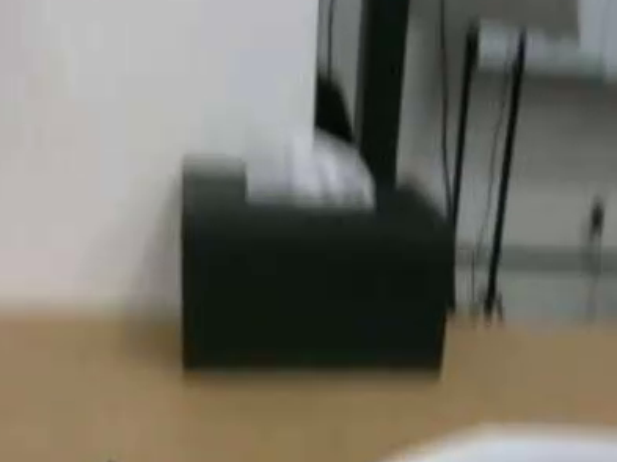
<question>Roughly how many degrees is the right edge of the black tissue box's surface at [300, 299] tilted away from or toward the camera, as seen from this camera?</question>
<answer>Away by 7 degrees</answer>
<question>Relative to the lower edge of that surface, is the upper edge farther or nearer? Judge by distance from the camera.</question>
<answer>Nearer</answer>
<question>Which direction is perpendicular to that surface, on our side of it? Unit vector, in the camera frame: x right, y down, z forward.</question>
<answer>x=0.12, y=0.28, z=-0.95</answer>
